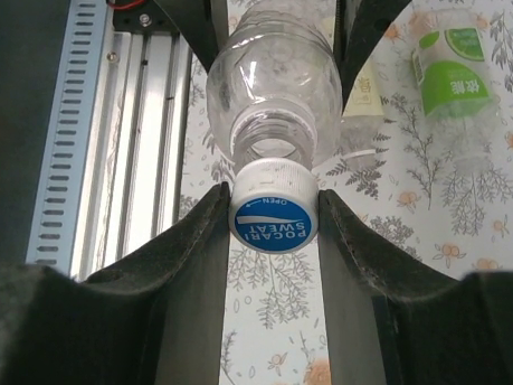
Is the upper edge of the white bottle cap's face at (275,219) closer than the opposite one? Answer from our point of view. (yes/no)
yes
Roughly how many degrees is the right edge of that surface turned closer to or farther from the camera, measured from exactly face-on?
3 degrees closer
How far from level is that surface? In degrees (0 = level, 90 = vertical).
43 degrees
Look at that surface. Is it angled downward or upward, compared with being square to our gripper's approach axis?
up
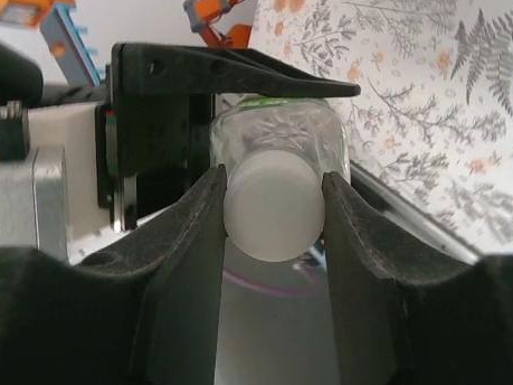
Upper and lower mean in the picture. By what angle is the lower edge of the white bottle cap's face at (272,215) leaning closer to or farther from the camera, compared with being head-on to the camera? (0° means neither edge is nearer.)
19 degrees farther
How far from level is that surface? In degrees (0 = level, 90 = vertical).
60 degrees
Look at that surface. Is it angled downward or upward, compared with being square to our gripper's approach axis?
up
